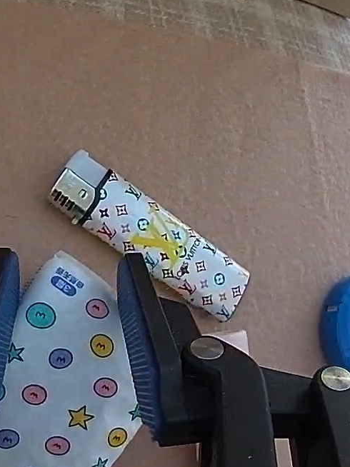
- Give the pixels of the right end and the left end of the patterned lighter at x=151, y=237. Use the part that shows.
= x=241, y=303 and x=62, y=169
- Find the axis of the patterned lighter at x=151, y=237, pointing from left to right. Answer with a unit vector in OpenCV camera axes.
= [0.77, 0.59, 0.23]
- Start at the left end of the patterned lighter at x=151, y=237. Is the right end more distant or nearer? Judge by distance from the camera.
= More distant
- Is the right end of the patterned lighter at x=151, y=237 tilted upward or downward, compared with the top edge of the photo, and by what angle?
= Down by 37 degrees
